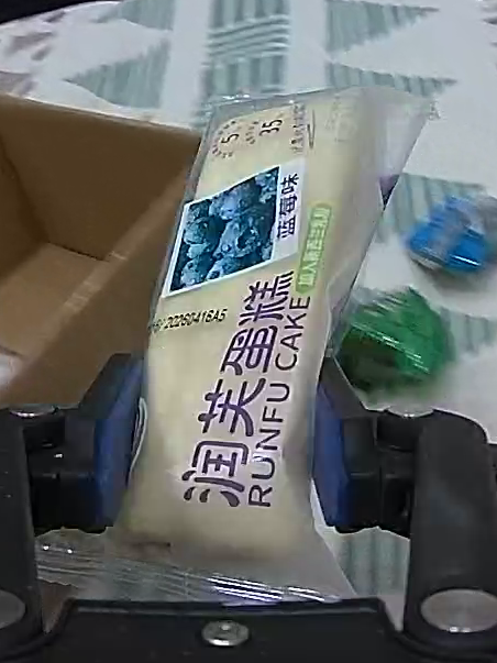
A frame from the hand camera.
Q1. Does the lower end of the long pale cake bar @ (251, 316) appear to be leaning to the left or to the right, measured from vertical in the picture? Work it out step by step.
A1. Ends: lower (186, 556); upper (313, 72)
Result: Left

